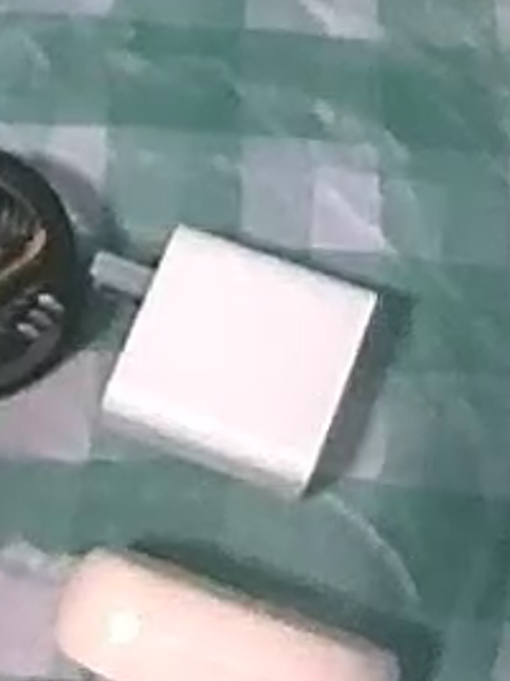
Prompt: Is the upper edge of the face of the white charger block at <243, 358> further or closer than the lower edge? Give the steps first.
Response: Normal (right, down, forward): (0.07, -0.28, -0.96)
Result: further

